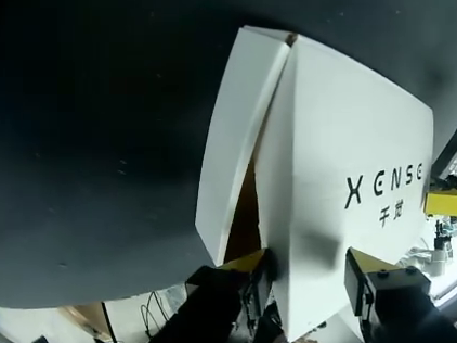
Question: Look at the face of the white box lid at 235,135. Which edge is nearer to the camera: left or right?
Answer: Right.

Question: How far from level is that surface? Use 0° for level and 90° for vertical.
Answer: 85 deg.

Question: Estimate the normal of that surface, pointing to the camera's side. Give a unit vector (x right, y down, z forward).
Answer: (-0.85, 0.13, -0.50)

